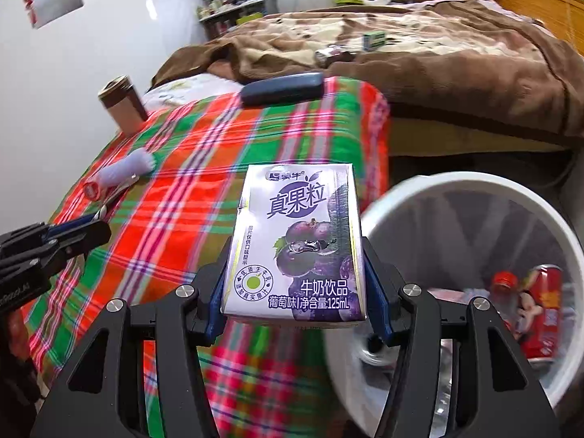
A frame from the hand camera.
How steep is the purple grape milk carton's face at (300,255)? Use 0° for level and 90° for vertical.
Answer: 10°
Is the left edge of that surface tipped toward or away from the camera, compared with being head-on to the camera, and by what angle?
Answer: 4° away from the camera
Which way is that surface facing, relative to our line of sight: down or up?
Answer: up
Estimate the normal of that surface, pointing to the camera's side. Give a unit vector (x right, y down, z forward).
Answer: (-0.10, -0.50, -0.86)
